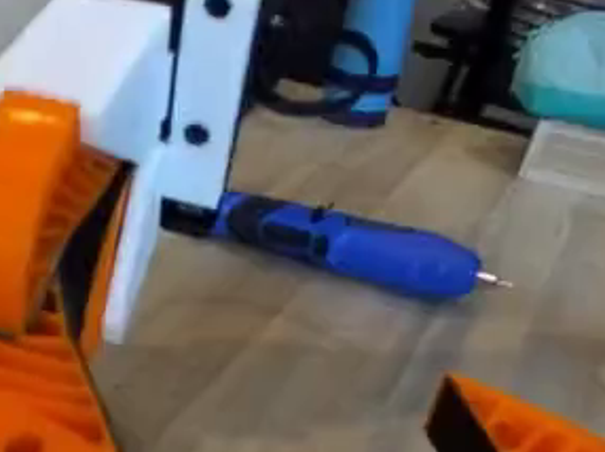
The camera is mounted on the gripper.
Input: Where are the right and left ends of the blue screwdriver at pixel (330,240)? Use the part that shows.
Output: (508,290) and (170,195)
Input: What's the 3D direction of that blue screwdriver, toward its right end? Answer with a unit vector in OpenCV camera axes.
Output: (0.94, 0.29, -0.19)
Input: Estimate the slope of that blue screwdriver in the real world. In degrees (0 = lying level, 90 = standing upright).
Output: 0°.
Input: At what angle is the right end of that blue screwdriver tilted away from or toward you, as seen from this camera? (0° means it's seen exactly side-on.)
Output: 9° toward me.
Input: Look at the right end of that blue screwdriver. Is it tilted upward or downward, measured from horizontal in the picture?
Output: Downward.
